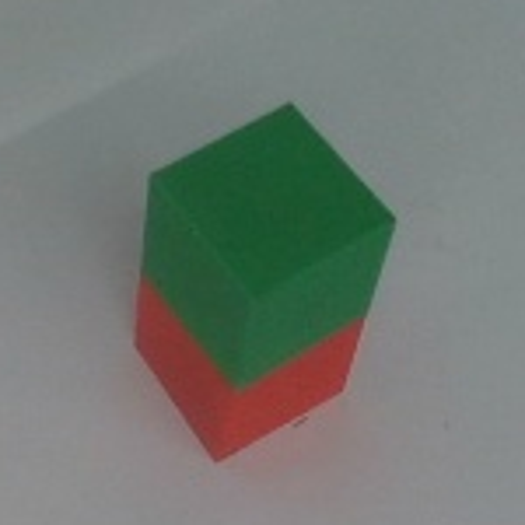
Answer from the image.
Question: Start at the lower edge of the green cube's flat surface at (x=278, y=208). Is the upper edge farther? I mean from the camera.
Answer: yep

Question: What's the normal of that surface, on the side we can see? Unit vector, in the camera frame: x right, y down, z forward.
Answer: (0.07, -0.48, -0.87)

